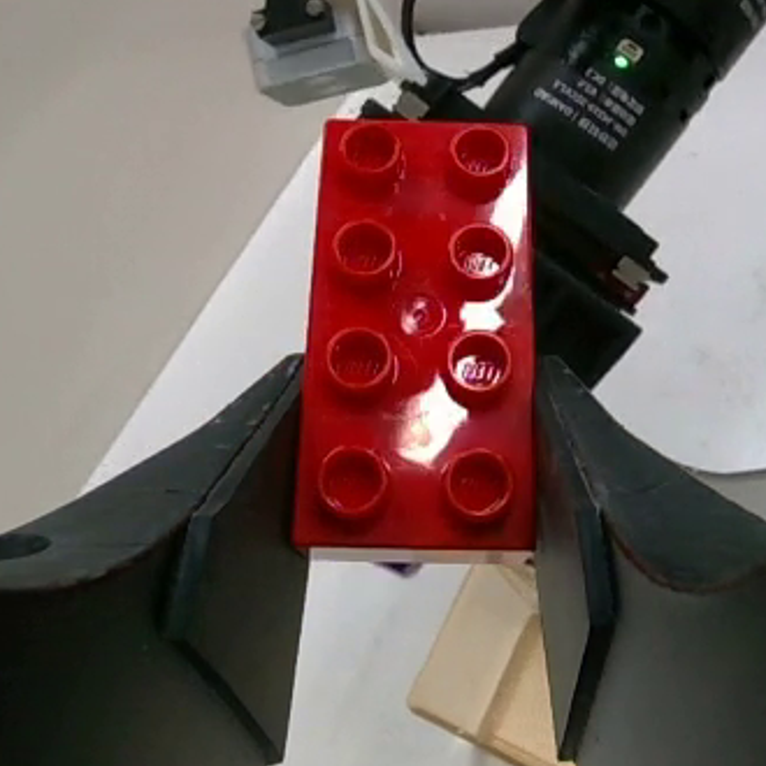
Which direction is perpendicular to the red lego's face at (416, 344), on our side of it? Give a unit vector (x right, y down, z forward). x=-0.05, y=-0.31, z=-0.95
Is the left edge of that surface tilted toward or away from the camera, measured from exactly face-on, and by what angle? away by 1°
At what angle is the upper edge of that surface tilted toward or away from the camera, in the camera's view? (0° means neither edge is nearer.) away by 20°
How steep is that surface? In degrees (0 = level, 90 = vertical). 31°
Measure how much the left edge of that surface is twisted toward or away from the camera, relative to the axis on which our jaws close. toward by 1°
